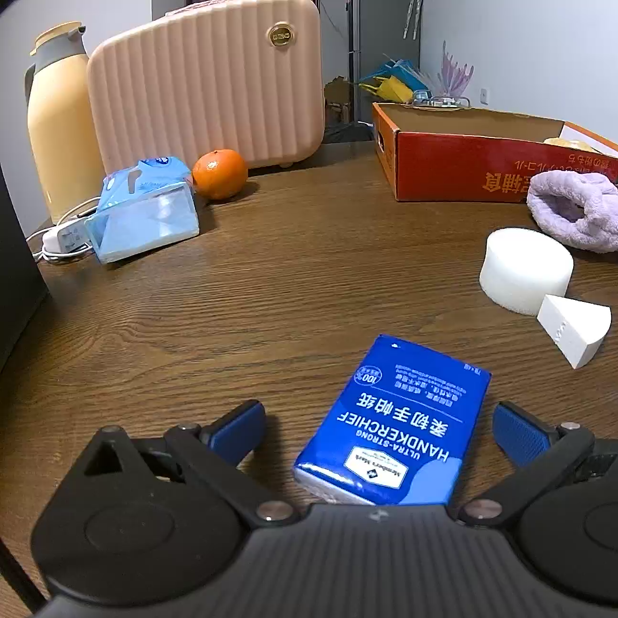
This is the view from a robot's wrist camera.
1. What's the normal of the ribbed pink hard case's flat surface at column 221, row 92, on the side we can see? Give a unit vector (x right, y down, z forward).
x=0.08, y=0.63, z=-0.77
